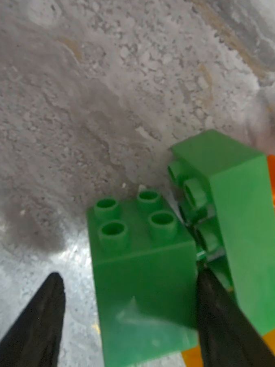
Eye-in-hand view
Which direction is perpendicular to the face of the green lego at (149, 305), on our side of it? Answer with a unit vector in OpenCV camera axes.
x=0.18, y=0.33, z=-0.93
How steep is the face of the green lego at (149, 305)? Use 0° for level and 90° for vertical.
5°
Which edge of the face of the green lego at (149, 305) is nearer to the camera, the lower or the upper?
the upper edge
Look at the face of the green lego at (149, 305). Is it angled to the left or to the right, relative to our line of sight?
to the right
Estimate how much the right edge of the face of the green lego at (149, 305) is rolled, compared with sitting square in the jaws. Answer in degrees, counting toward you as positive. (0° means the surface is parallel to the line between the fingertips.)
-8
